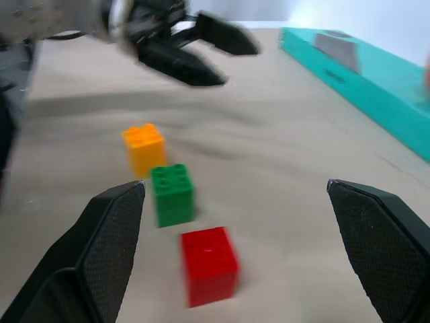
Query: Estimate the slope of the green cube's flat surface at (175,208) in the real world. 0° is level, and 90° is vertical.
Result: 89°
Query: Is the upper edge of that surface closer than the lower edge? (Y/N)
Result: Y
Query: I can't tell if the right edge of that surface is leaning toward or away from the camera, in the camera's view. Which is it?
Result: away
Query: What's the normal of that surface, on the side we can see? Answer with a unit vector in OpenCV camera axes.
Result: (0.31, 0.60, -0.74)
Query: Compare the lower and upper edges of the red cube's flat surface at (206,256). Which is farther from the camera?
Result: upper
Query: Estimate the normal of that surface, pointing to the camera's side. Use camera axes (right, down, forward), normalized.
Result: (0.05, -0.73, -0.68)
